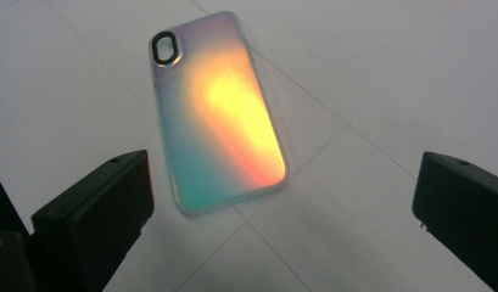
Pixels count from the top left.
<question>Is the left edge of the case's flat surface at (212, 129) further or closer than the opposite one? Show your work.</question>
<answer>Normal (right, down, forward): x=-0.17, y=-0.28, z=-0.95
Result: Further</answer>
